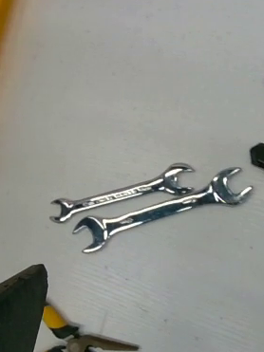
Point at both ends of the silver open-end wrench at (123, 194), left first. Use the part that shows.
(49, 213) and (194, 175)

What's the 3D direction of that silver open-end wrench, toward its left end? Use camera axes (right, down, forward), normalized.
x=-0.91, y=0.26, z=0.31

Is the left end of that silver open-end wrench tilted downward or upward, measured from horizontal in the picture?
downward

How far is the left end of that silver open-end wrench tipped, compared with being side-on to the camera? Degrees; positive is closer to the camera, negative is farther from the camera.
-21

